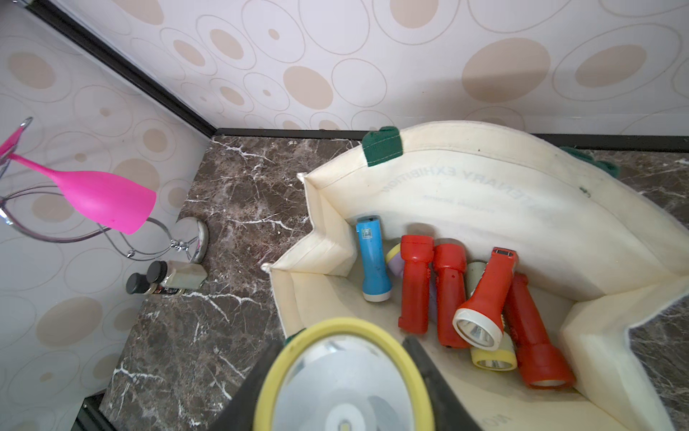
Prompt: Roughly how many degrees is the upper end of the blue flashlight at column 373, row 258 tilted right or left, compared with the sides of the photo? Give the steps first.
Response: Ends: upper column 367, row 217; lower column 379, row 301
Result: left by 8 degrees

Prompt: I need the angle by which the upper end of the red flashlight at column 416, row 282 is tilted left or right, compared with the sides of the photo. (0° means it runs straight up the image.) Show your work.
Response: Ends: upper column 420, row 235; lower column 413, row 333
Result: right by 4 degrees

